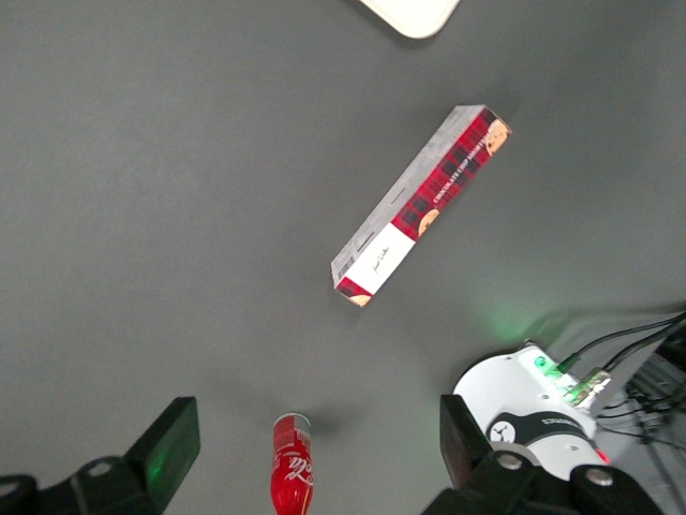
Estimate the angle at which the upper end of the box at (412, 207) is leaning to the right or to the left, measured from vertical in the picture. 39° right
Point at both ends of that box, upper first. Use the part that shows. (490, 110) and (342, 293)
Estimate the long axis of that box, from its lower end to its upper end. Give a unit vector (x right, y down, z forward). [0.61, -0.77, -0.17]
